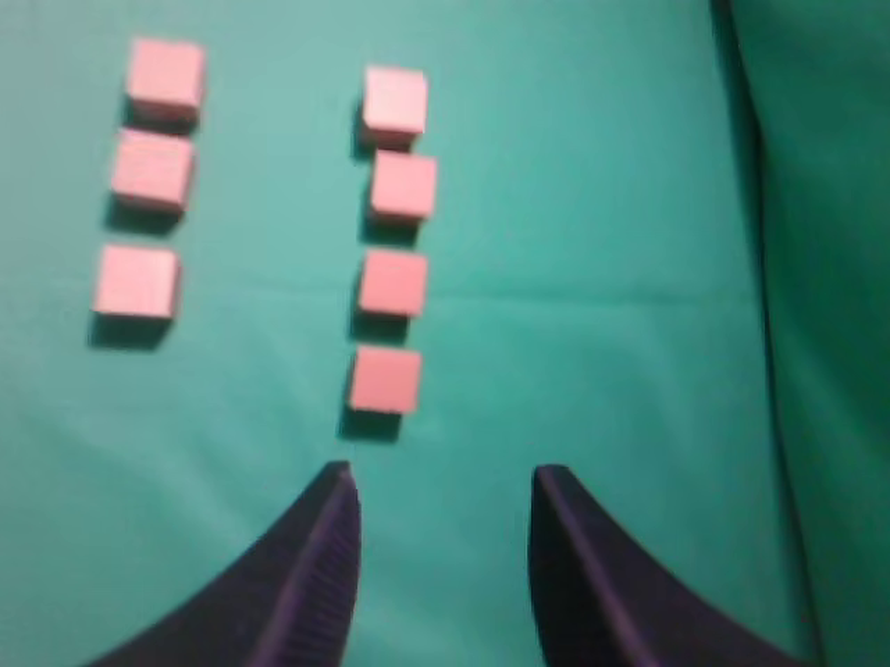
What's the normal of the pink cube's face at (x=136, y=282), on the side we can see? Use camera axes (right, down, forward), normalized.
(0.19, -0.10, -0.98)

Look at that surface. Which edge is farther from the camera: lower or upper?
upper

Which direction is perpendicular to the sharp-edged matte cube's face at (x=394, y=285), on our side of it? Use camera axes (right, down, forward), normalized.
(0.16, -0.08, -0.98)

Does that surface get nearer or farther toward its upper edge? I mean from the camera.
farther

